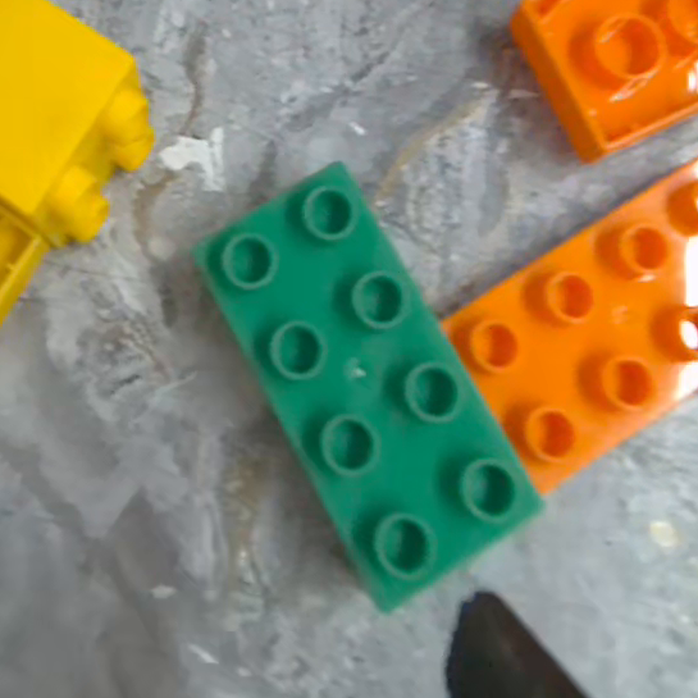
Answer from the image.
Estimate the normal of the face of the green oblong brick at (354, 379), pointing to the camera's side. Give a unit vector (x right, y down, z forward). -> x=0.14, y=-0.09, z=-0.99
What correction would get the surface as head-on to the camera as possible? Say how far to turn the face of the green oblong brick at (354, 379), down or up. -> Turn it down by 3 deg.
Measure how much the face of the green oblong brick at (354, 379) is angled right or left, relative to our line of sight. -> Right by 8 deg.
